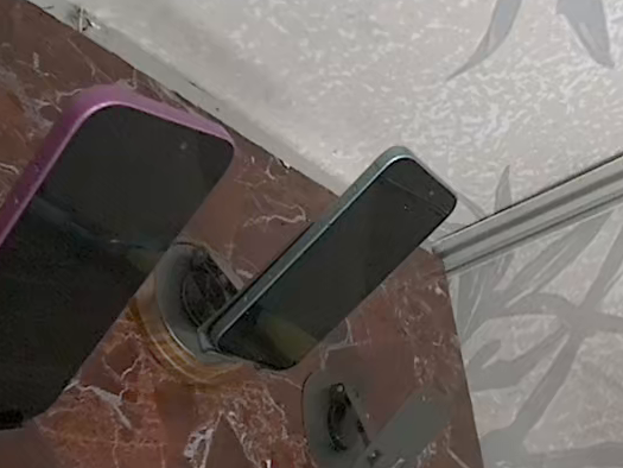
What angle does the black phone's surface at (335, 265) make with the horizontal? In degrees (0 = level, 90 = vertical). 69 degrees
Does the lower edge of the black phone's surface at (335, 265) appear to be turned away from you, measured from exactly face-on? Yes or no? Yes
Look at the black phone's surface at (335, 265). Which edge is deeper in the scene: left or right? Right
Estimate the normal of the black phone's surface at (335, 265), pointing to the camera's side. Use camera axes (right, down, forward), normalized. (0.40, 0.68, -0.61)
